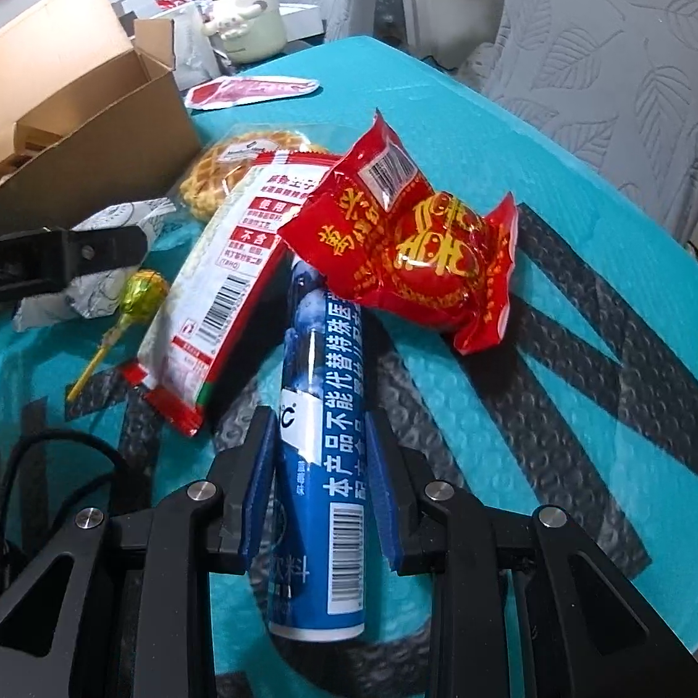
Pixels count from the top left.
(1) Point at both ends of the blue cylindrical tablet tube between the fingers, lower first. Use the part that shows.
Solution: (x=316, y=644) and (x=324, y=260)
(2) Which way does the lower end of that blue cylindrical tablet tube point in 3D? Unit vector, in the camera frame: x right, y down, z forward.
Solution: [0.02, 0.85, -0.52]
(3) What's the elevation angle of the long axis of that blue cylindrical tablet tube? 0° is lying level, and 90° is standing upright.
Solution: 2°
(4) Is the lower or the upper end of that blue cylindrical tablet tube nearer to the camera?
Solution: The lower end
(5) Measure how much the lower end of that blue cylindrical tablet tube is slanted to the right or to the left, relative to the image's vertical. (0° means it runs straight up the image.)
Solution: 1° to the left
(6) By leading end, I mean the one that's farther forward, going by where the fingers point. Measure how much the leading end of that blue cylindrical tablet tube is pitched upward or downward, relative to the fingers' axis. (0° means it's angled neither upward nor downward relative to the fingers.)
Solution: 39° upward
